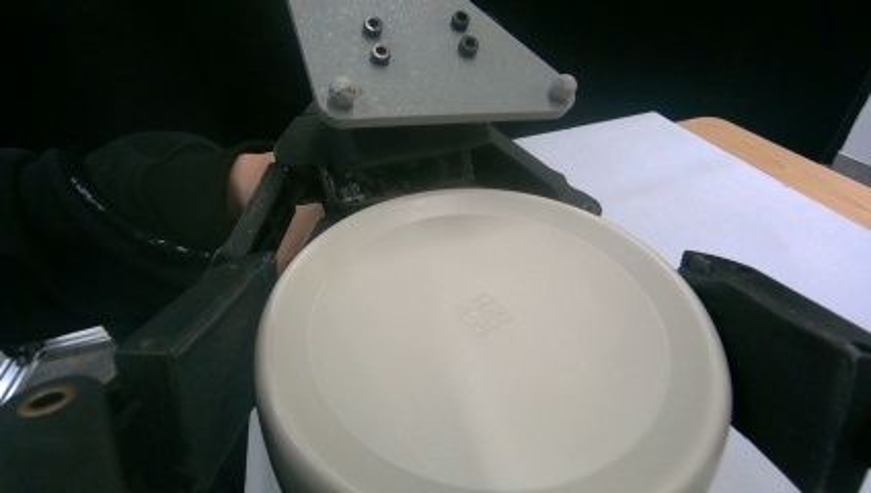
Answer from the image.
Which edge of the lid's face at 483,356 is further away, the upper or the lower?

upper

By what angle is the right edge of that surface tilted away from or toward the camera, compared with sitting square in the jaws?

0°

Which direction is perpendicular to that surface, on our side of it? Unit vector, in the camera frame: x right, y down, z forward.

[0.01, -0.70, -0.71]

